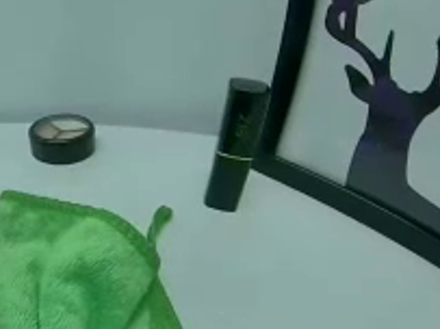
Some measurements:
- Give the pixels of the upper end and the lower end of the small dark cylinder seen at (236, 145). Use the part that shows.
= (251, 79) and (218, 209)
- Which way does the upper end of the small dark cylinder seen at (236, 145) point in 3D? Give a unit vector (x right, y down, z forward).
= (0.21, -0.88, -0.42)
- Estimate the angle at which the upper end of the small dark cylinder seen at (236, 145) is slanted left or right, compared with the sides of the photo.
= Right by 14°.
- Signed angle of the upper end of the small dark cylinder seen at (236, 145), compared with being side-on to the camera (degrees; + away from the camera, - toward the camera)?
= -22
